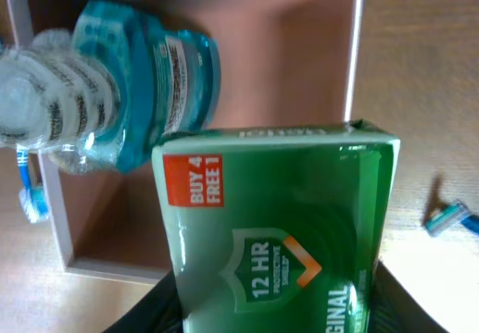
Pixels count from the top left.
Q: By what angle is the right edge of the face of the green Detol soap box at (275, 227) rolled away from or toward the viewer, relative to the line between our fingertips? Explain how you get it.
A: Normal (right, down, forward): x=-0.06, y=0.24, z=-0.97
Line between the fingertips: x=1.00, y=0.01, z=-0.09
Result: away by 2°
